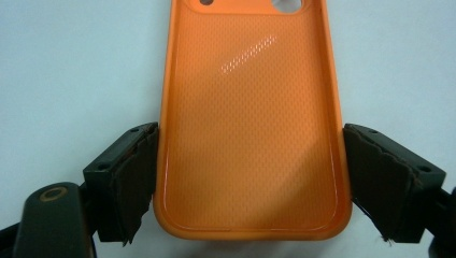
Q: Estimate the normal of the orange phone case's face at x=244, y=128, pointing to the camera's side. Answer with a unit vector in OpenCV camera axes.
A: (-0.03, -0.28, -0.96)
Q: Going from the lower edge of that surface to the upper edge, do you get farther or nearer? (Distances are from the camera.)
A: farther
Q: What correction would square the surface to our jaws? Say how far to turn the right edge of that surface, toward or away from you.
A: turn it 2° away from me
